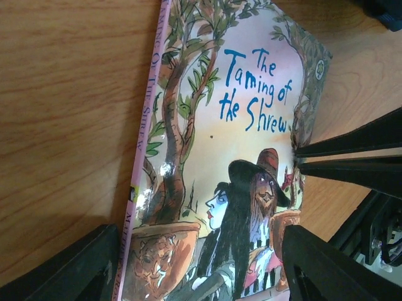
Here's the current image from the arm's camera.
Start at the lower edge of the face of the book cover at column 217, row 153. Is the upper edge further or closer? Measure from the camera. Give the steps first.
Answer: Normal (right, down, forward): x=0.60, y=0.11, z=-0.79
Result: closer
